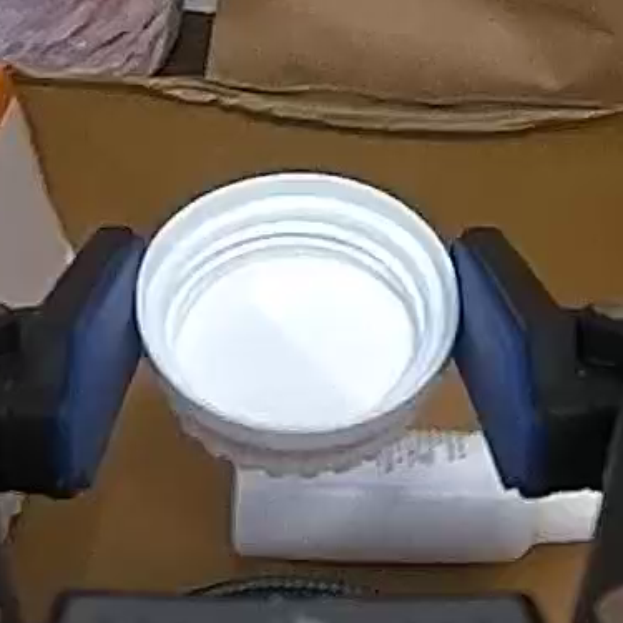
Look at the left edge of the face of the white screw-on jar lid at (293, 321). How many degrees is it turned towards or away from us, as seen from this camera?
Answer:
Away by 1°.
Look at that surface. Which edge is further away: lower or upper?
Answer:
Upper.
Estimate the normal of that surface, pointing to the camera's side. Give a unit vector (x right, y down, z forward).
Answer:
(0.00, -0.36, -0.93)
